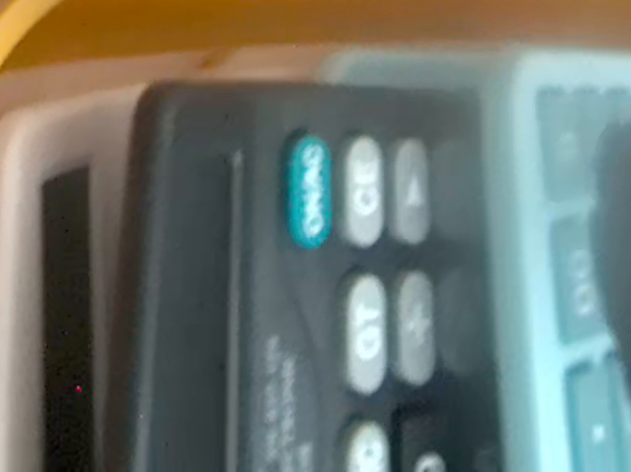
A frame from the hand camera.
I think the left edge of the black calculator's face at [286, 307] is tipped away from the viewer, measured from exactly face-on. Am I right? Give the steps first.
Normal (right, down, forward): [0.64, 0.08, -0.77]
Result: no
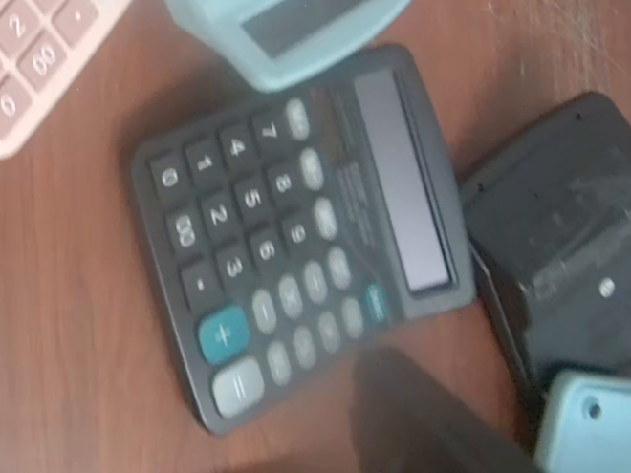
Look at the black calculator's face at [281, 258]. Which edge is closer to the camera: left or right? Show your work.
Normal (right, down, forward): [0.64, 0.18, -0.75]
Result: left
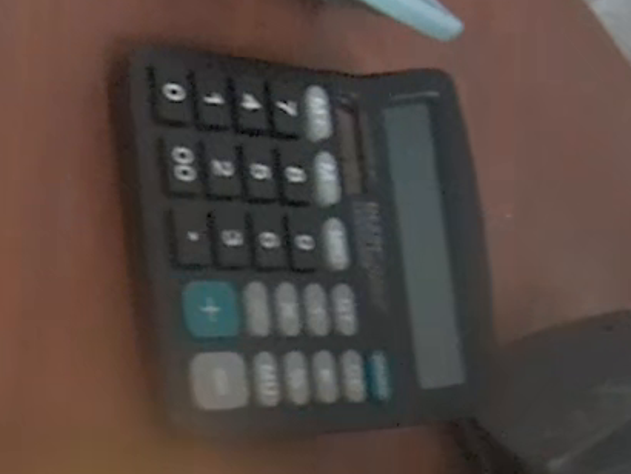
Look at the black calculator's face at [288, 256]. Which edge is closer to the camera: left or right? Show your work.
Normal (right, down, forward): [0.75, -0.30, -0.59]
Result: left
